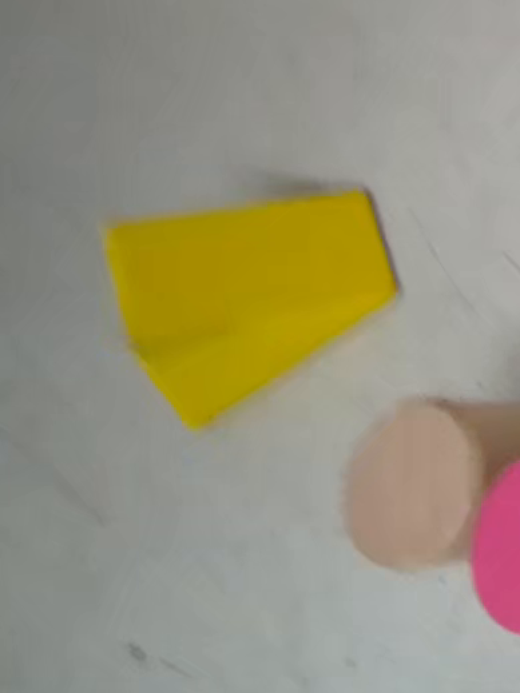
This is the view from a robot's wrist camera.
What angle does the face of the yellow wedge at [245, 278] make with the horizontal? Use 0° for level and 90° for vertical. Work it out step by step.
Normal (right, down, forward): (-0.10, -0.34, -0.93)
Up: (-0.81, -0.13, -0.56)
Result: 49 degrees
